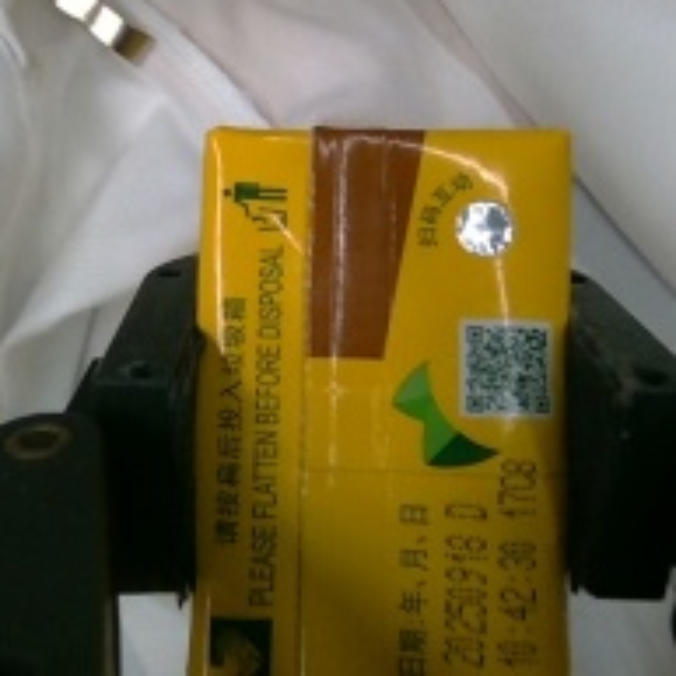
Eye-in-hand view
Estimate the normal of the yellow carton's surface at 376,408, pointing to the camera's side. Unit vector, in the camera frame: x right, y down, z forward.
(0.02, 0.03, -1.00)
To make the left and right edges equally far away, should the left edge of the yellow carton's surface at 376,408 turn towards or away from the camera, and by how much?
Turn it away from the camera by 4°.
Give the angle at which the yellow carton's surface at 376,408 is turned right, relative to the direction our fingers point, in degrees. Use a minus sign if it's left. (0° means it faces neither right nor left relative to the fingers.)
-3
